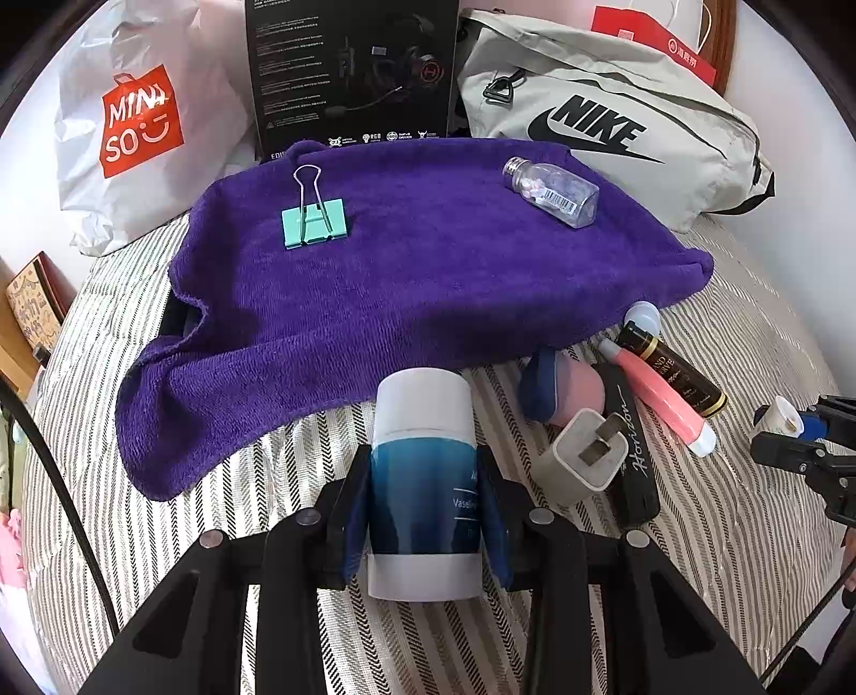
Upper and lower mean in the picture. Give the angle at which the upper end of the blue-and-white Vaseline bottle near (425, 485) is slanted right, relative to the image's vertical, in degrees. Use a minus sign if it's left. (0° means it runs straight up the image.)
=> 1
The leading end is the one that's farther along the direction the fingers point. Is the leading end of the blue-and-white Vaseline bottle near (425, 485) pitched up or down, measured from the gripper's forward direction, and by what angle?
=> Up by 48 degrees.
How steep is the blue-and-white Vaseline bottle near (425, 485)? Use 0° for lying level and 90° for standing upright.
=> 4 degrees.
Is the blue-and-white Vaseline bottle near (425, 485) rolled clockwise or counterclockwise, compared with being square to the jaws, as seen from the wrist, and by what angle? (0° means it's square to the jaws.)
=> Clockwise by 1 degree.
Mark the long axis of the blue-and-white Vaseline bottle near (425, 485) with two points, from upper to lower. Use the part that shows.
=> (427, 368) and (424, 601)
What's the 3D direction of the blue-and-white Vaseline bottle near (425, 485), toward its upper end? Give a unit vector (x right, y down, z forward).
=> [0.01, -0.86, 0.51]
